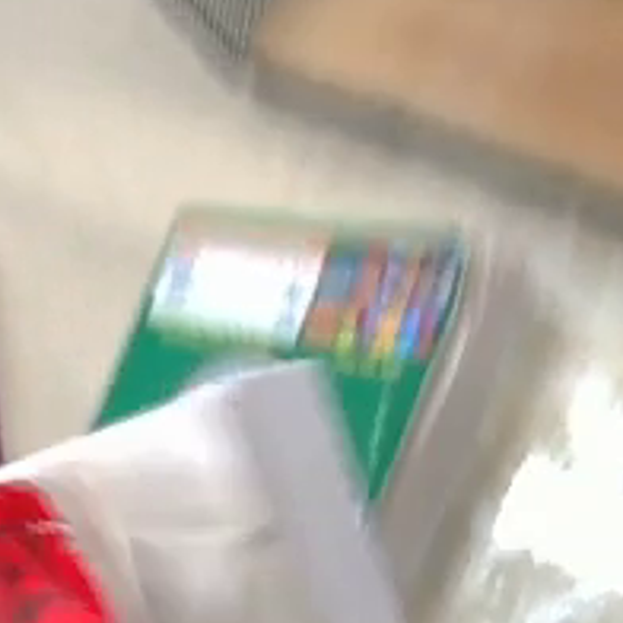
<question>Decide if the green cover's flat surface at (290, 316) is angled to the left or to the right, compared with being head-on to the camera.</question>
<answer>left</answer>
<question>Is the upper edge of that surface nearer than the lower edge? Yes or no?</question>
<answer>no</answer>
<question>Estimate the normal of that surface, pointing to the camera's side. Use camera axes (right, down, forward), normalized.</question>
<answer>(-0.54, -0.43, -0.72)</answer>
